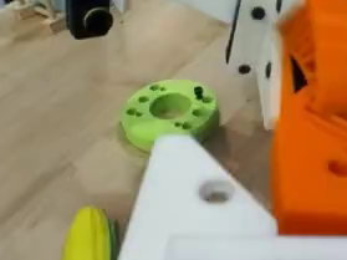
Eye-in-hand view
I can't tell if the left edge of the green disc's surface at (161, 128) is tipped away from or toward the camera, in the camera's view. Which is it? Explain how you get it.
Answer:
Normal (right, down, forward): (-0.16, -0.73, -0.66)
Result: away from the camera
